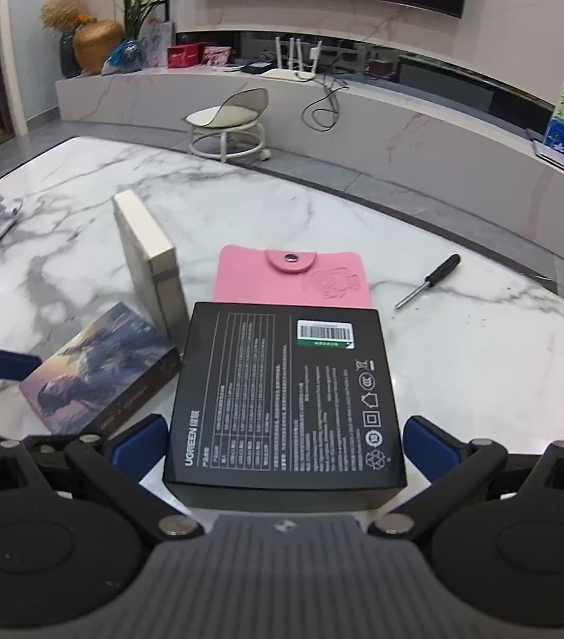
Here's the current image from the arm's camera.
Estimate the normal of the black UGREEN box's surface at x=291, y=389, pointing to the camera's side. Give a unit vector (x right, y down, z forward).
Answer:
[0.05, -0.67, -0.74]
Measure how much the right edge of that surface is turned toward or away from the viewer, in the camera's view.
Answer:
5 degrees away
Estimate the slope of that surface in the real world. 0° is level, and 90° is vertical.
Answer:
0 degrees
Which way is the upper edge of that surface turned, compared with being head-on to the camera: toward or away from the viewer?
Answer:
away
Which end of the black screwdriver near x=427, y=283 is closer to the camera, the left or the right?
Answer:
left
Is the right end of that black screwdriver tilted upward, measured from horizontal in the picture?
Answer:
yes
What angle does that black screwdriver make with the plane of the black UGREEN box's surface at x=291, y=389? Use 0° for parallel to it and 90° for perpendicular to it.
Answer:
4 degrees
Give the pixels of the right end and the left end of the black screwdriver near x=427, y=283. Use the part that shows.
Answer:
x=460, y=257 and x=394, y=309
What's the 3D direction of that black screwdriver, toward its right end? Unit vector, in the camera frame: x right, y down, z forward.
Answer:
[0.77, -0.49, 0.40]
